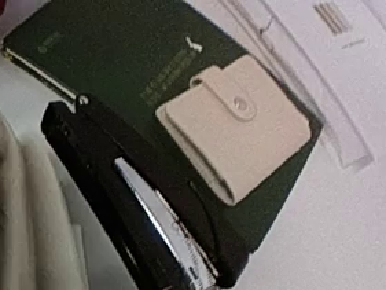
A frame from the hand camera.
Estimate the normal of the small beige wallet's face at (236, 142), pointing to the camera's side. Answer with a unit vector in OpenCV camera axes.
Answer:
x=0.45, y=-0.45, z=-0.77
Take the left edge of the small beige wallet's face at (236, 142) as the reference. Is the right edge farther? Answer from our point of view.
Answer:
yep
